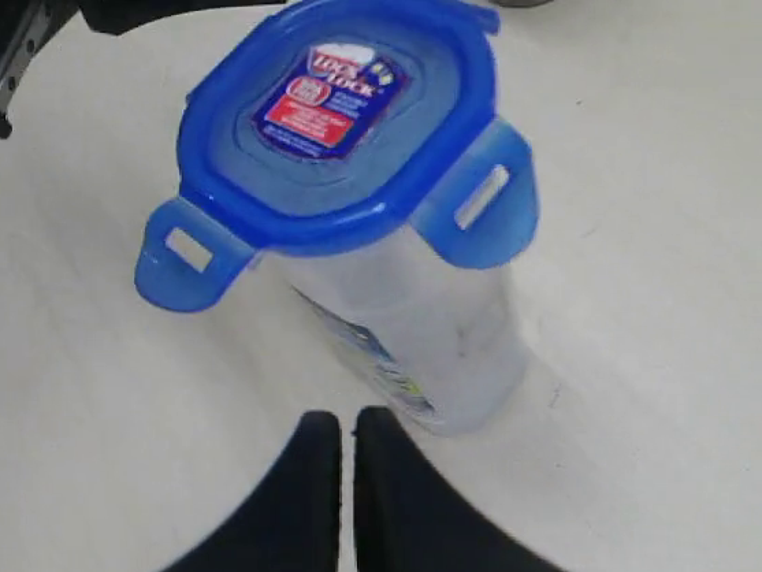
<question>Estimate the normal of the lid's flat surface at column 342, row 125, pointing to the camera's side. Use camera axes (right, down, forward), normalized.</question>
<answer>(-0.13, -0.46, -0.88)</answer>
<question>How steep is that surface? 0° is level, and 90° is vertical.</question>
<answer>8 degrees.</answer>
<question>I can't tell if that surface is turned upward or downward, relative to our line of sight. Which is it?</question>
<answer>Up.</answer>
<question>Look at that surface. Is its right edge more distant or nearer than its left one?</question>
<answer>Nearer.</answer>
